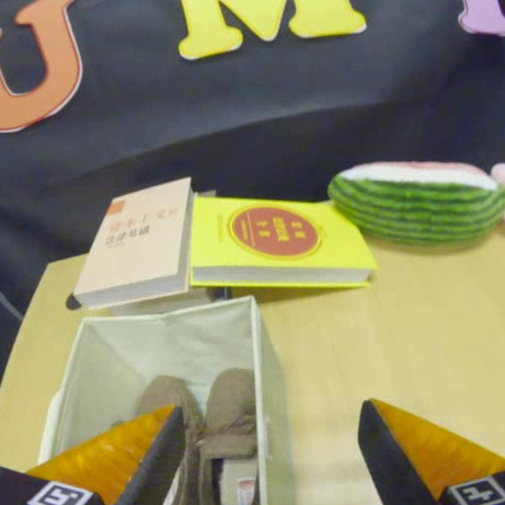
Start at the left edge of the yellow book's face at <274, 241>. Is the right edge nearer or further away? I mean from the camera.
further away

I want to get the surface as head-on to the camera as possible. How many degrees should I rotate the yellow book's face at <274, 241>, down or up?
turn it 52 degrees down

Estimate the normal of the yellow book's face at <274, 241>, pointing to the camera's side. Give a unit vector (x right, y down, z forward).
[0.14, -0.75, -0.64]

